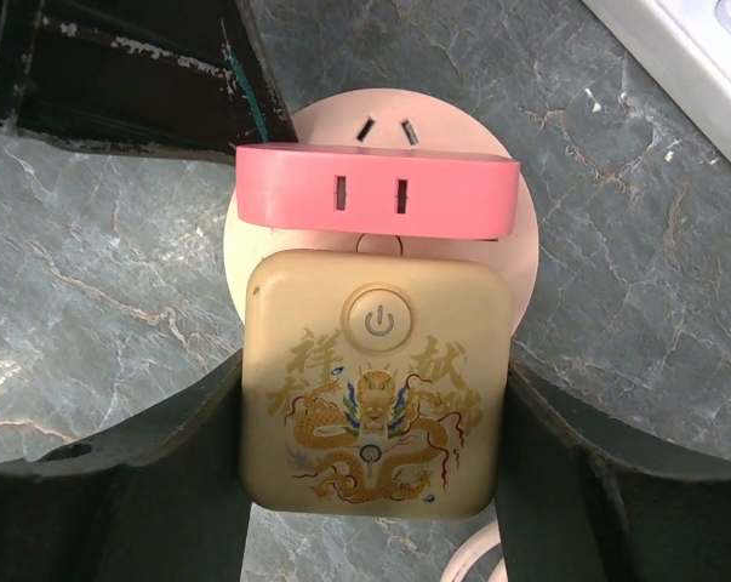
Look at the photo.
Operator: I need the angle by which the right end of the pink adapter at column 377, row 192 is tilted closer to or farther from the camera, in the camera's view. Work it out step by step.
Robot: Ends: right column 517, row 201; left column 235, row 183
Axis, left to right (right, down, forward): [0.99, 0.07, -0.08]
Result: 4 degrees closer to the camera
